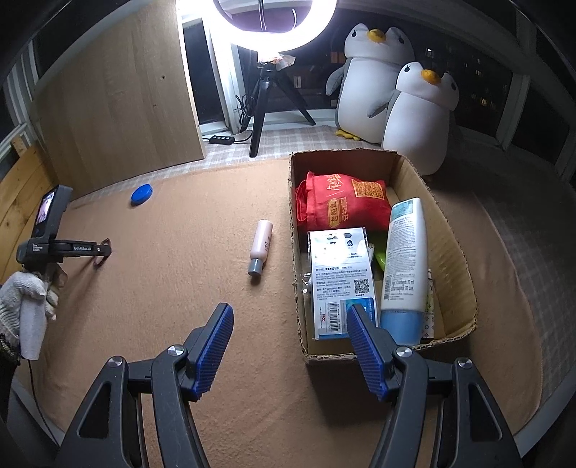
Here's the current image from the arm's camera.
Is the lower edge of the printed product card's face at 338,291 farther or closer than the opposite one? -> closer
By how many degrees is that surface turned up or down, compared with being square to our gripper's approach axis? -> 42 degrees up
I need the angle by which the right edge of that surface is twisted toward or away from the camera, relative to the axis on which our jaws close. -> 10 degrees toward the camera
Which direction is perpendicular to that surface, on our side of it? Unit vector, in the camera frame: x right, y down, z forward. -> (-0.18, -0.50, -0.85)
